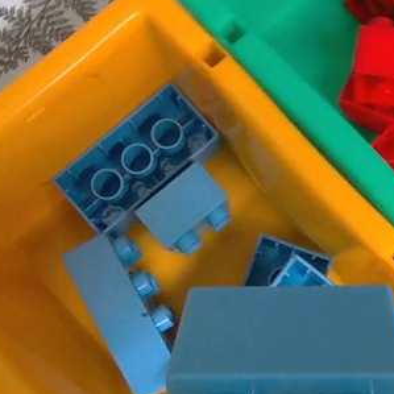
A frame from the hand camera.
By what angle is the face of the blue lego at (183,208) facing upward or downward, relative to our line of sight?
6° up

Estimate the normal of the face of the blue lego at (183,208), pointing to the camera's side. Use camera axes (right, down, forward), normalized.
x=-0.12, y=-0.12, z=-0.99

